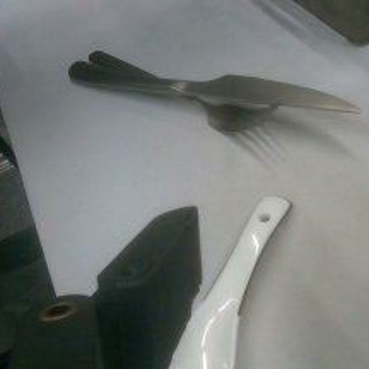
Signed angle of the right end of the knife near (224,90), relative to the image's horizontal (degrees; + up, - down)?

-4

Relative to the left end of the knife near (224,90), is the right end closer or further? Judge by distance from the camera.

closer

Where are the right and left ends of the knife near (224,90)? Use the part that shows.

(361,101) and (69,79)

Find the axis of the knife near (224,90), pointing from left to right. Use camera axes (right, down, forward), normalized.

(0.78, 0.15, -0.61)

